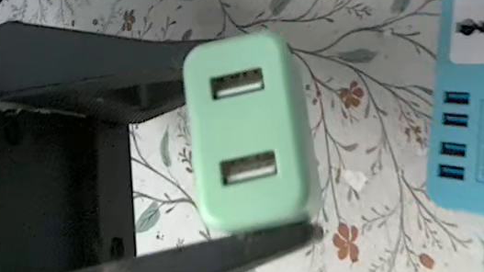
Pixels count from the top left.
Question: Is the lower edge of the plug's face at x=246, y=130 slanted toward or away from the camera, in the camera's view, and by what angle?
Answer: toward by 7 degrees

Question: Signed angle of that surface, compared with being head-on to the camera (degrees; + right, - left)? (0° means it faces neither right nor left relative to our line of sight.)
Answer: -10

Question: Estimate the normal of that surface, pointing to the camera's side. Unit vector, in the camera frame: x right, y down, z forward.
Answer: x=-0.18, y=-0.11, z=-0.98

